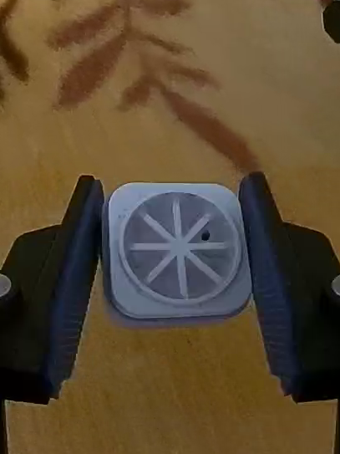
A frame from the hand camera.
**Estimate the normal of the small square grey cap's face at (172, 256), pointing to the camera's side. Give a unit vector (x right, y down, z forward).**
[0.19, -0.25, -0.95]

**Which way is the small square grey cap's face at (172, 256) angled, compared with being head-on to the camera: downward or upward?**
up

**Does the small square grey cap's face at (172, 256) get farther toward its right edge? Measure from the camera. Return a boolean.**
true

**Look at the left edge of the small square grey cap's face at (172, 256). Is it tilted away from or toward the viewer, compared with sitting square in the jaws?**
toward

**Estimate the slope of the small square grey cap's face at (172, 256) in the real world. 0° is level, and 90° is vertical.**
11 degrees

